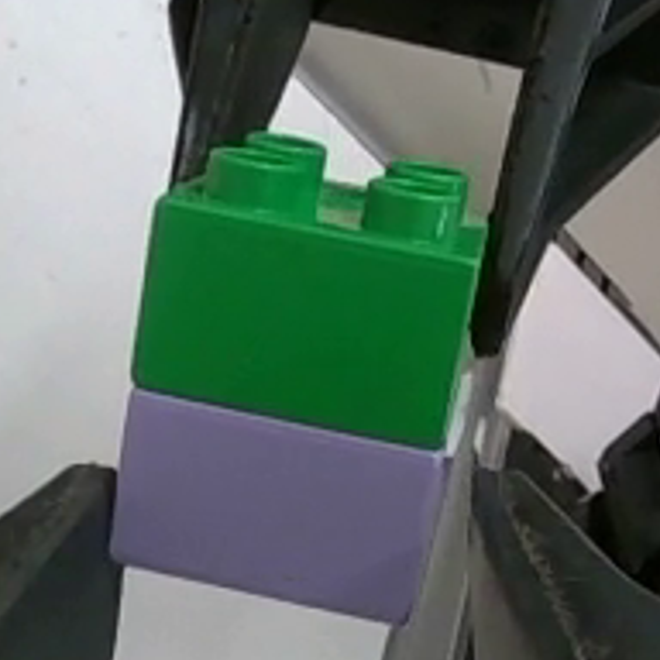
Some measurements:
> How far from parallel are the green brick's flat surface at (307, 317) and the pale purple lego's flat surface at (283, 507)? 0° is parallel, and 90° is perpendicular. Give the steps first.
Normal (right, down, forward): [-0.10, 0.15, -0.98]
Other normal: [-0.08, 0.18, -0.98]
Result: 2 degrees.
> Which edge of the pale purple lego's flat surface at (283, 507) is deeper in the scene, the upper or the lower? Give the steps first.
Normal (right, down, forward): [-0.08, 0.18, -0.98]
Result: Lower.
